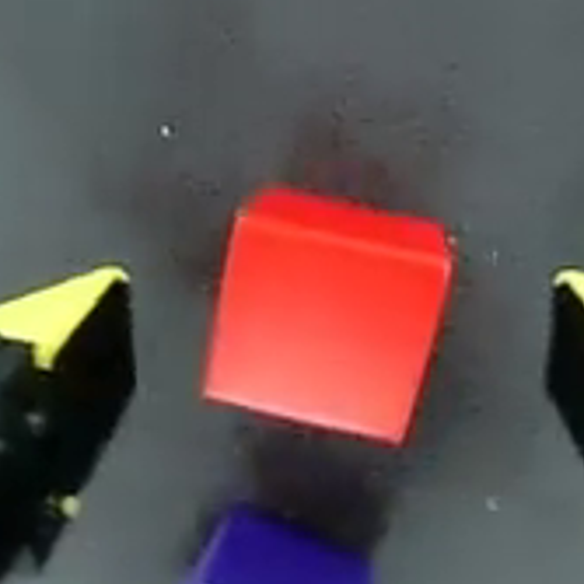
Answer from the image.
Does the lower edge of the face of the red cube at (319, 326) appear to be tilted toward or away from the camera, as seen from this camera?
Away.

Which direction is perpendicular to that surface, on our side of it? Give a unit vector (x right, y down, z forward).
(-0.14, 0.26, -0.96)

